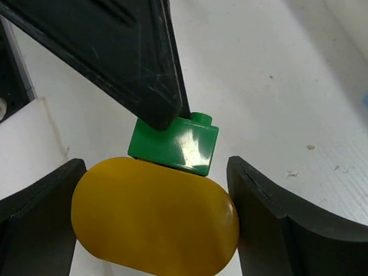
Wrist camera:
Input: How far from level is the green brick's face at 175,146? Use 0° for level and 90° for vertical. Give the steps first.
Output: Normal (right, down, forward): (0.00, -0.18, -0.98)
Up: (-0.26, -0.24, -0.93)
Result: 16 degrees
